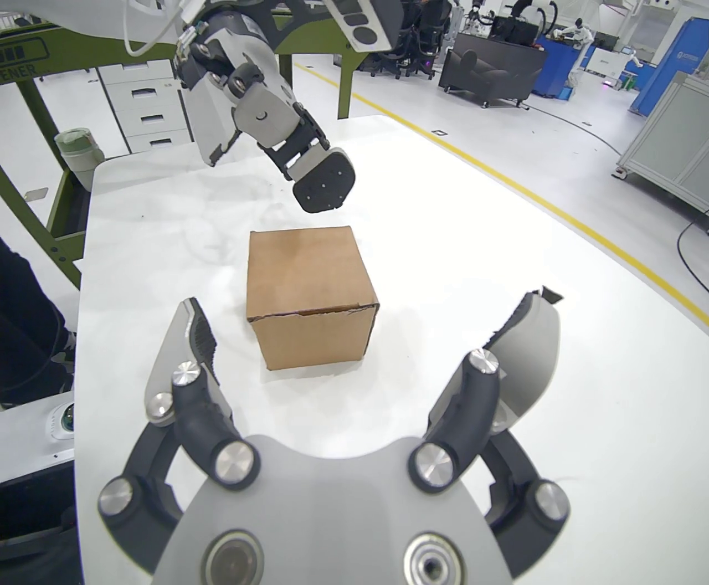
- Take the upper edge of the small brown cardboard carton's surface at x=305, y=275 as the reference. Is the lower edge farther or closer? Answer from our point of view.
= closer
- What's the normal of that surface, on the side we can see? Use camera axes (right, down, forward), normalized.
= (0.08, -0.58, -0.81)
